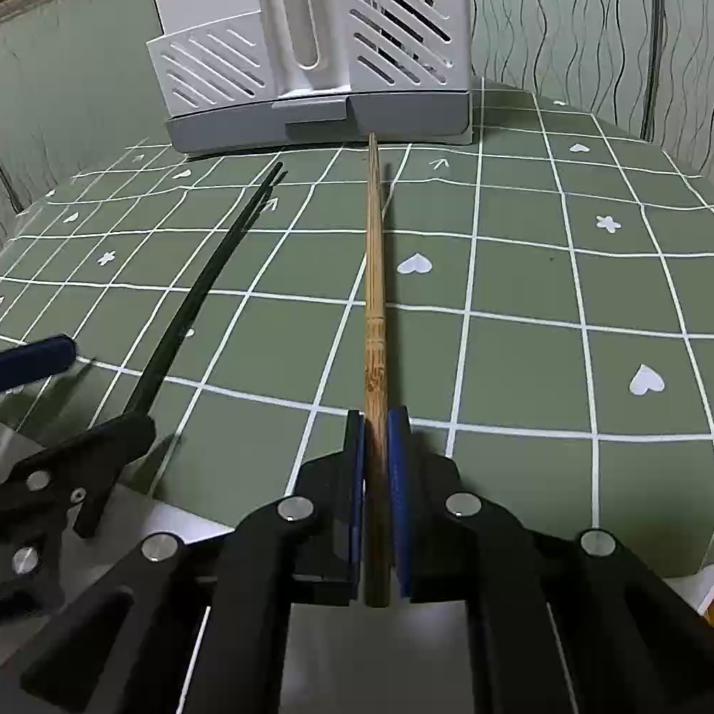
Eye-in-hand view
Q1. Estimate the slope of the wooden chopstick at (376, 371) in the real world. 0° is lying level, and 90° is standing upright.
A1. 1 degree.

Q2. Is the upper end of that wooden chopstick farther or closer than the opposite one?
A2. Farther.

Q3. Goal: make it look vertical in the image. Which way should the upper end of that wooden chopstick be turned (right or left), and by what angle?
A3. Turn it right by 1 degree.

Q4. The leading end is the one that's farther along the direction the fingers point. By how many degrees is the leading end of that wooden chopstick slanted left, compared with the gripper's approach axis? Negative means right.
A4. 0

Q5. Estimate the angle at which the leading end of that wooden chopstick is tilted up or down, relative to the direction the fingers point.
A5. Up by 32 degrees.

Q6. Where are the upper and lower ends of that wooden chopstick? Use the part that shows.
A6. (373, 134) and (378, 606)

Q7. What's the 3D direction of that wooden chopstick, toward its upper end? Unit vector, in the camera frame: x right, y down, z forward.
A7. x=0.02, y=-0.78, z=0.63

